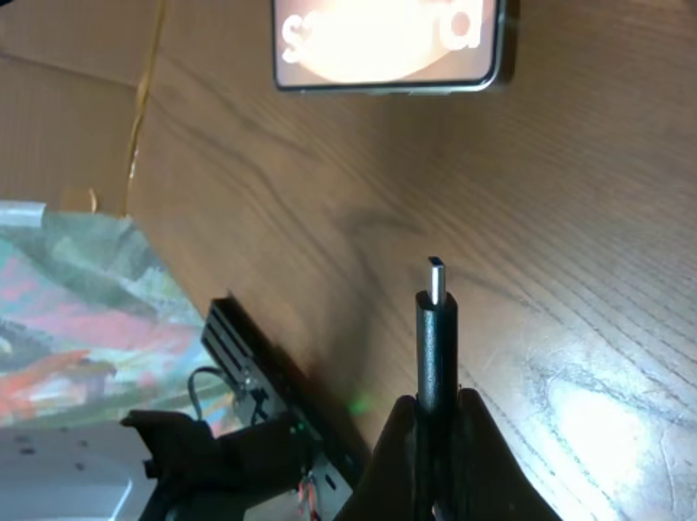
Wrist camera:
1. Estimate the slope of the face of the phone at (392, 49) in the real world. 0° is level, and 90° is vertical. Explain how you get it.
Normal (right, down, forward): [-0.71, 0.19, -0.67]
Up: [-0.76, 0.02, -0.65]
Result: 11 degrees.
